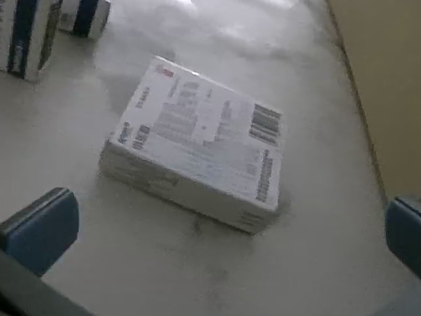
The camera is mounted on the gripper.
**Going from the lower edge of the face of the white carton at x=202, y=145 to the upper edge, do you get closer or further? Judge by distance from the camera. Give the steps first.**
Normal (right, down, forward): x=0.35, y=-0.59, z=-0.73
Result: further

